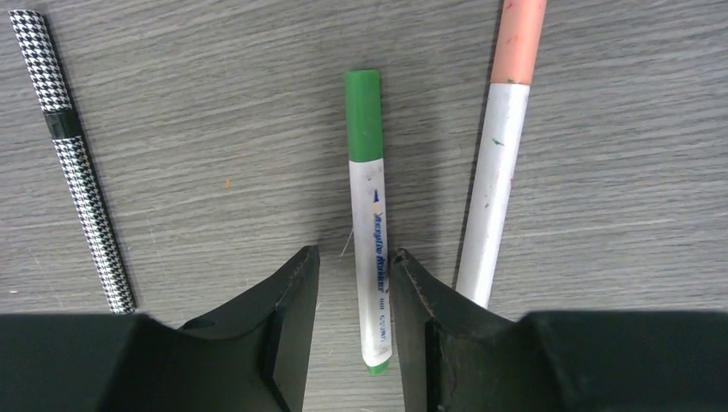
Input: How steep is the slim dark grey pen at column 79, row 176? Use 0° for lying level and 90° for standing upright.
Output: 0 degrees.
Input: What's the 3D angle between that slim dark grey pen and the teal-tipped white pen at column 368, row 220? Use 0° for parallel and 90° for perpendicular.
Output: 2 degrees.
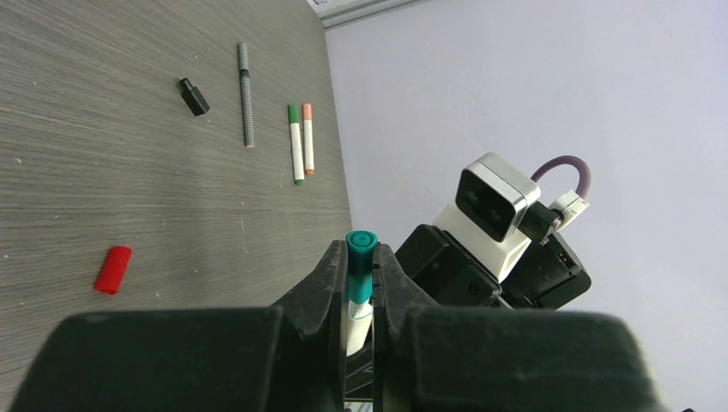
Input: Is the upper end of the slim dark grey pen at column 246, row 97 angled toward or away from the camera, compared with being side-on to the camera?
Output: Away.
